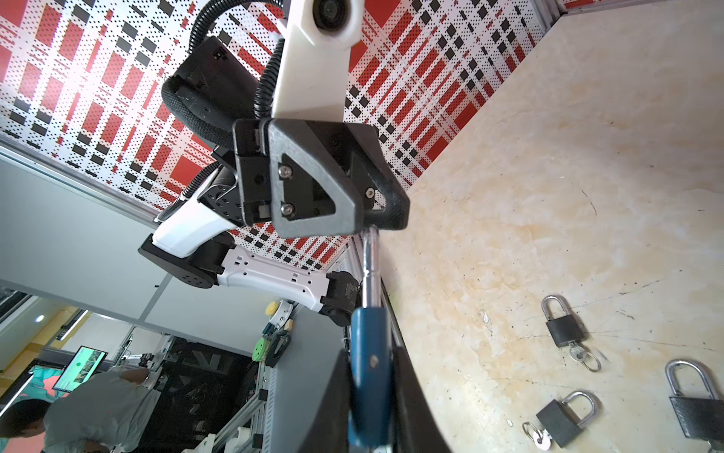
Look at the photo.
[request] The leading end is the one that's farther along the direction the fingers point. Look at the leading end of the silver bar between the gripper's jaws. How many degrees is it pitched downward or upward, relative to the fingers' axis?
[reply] 27 degrees up
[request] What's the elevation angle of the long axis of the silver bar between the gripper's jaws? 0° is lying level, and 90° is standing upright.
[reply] 7 degrees
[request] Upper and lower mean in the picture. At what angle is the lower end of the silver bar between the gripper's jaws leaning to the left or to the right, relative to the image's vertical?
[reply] 2 degrees right
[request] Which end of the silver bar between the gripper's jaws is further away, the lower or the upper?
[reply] Upper
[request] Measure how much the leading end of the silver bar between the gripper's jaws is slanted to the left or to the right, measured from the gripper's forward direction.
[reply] 1 degree left
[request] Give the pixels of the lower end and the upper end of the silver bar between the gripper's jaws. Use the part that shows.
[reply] (x=373, y=307) and (x=370, y=225)
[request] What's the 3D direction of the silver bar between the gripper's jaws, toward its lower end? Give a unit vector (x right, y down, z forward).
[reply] x=0.01, y=0.81, z=-0.58
